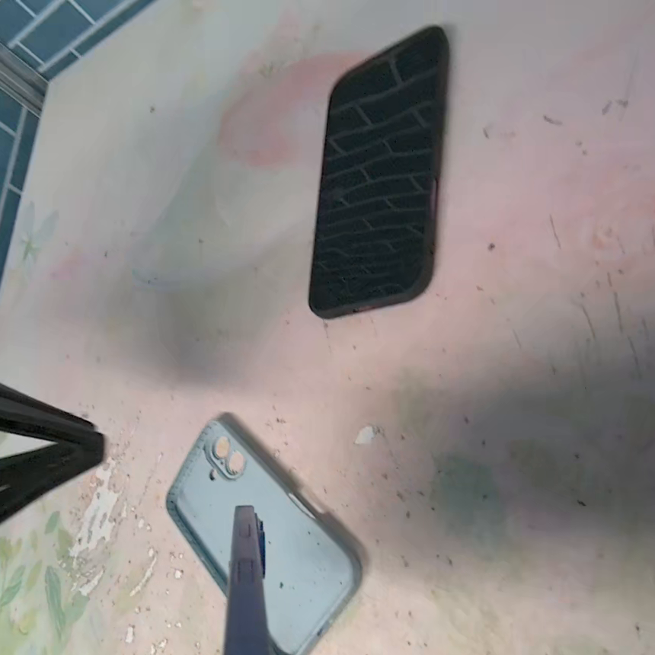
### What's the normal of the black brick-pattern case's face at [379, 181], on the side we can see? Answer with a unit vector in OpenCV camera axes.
[-0.52, -0.35, -0.78]

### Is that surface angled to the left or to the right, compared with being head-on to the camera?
to the left

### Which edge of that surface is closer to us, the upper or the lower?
the lower edge

